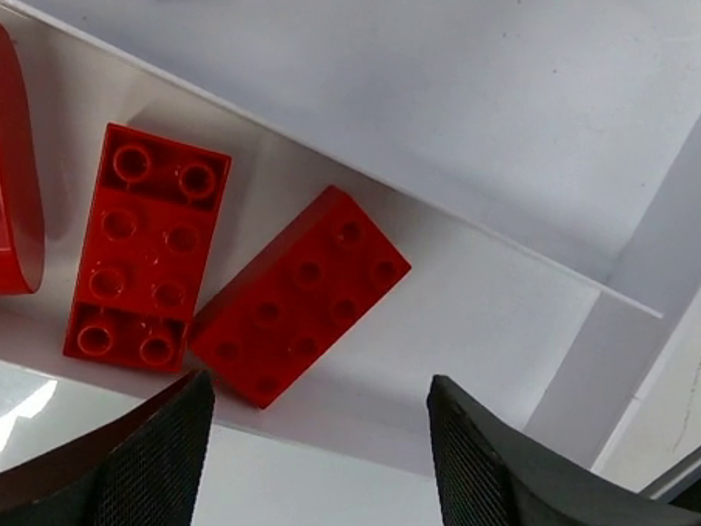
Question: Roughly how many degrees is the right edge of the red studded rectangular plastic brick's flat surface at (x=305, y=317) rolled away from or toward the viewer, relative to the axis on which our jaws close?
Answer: 19° away from the viewer

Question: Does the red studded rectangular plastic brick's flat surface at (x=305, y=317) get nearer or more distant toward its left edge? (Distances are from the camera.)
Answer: nearer

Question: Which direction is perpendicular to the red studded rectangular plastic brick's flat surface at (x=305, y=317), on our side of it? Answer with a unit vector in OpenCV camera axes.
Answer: x=0.33, y=0.24, z=-0.91

